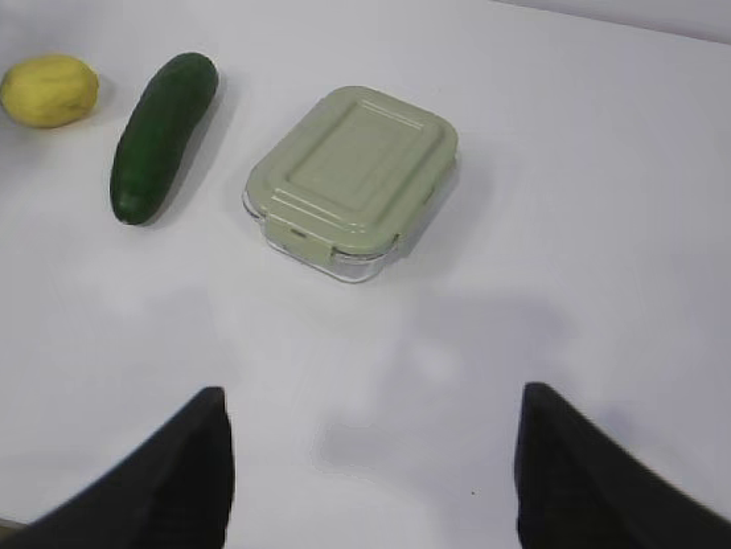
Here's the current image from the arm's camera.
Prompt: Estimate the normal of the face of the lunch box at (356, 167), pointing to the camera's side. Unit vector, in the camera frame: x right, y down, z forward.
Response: [0.10, -0.60, -0.80]

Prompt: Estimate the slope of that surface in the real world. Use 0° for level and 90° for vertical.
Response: 1 deg

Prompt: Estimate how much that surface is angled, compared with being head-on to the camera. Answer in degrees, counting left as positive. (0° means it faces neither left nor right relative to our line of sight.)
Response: -8

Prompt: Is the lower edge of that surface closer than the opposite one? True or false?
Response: True

